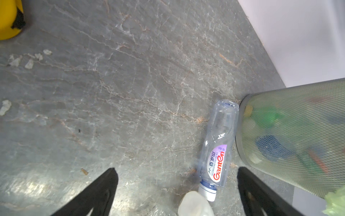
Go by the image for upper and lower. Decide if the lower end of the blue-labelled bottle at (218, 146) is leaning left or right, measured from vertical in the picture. Left.
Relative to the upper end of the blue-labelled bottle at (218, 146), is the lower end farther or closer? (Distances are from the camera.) Closer.
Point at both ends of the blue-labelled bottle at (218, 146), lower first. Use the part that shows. (206, 199) and (228, 100)
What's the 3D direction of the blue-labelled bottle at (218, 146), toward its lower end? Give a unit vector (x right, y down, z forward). (-0.35, 0.89, -0.28)
